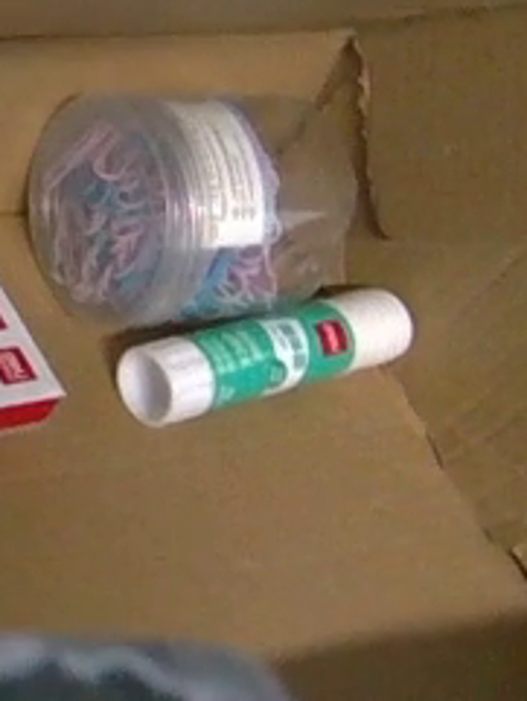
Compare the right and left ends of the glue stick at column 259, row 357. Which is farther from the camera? right
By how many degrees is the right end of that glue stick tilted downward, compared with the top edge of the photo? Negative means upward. -14
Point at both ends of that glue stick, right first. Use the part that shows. column 411, row 319 and column 119, row 391
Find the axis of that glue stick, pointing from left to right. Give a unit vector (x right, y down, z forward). [0.72, -0.21, 0.66]
